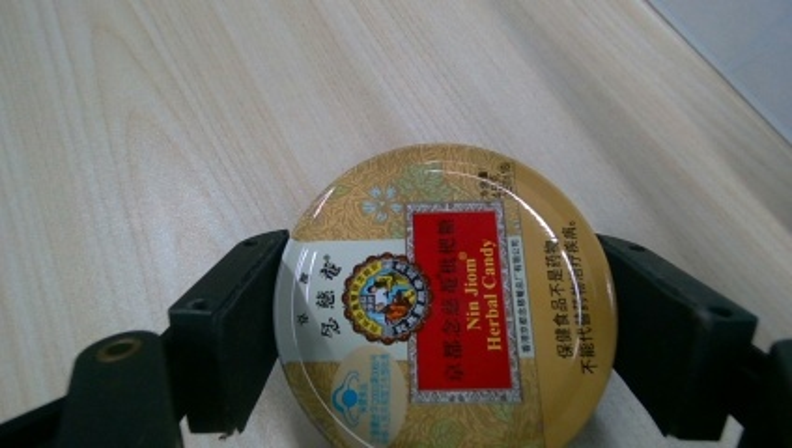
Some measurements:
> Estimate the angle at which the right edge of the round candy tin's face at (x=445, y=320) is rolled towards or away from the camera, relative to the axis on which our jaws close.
Towards by 2°
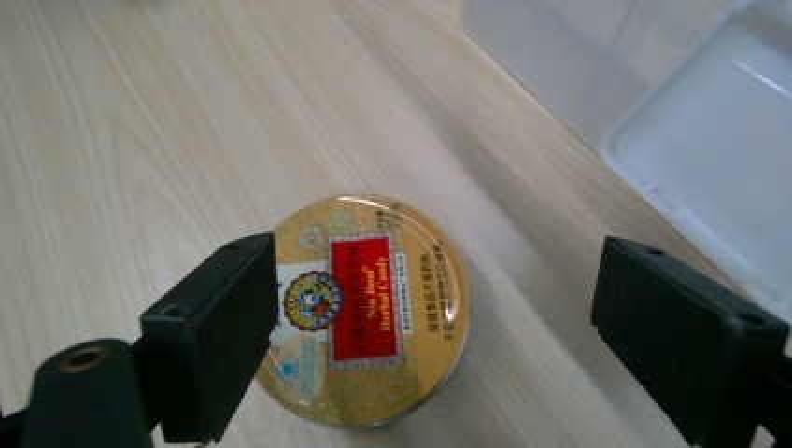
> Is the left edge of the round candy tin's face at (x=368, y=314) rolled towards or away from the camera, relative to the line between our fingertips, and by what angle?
Away by 4°
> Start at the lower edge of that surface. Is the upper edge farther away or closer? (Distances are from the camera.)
Farther away
